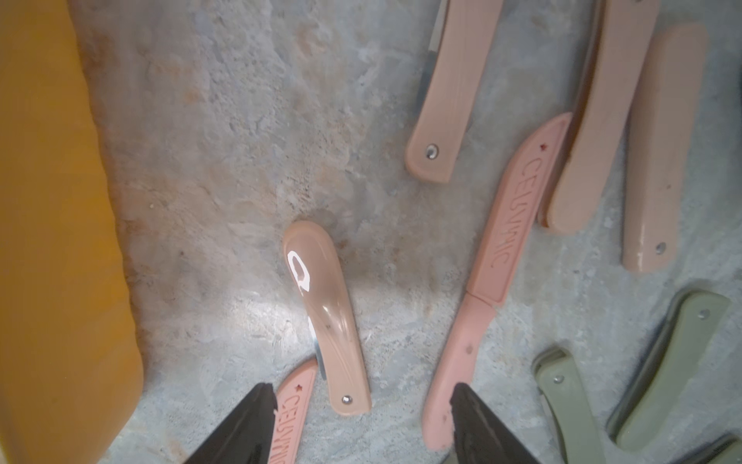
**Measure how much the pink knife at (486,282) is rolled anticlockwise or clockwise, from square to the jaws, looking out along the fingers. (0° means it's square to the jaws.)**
Clockwise by 18 deg.

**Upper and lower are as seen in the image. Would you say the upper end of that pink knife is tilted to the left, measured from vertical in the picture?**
Nope.

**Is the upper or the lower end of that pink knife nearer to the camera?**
The upper end.

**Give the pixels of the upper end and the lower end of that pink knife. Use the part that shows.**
(552,111) and (423,444)

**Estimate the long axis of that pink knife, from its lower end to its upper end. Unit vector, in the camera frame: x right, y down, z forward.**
[0.30, -0.94, -0.13]

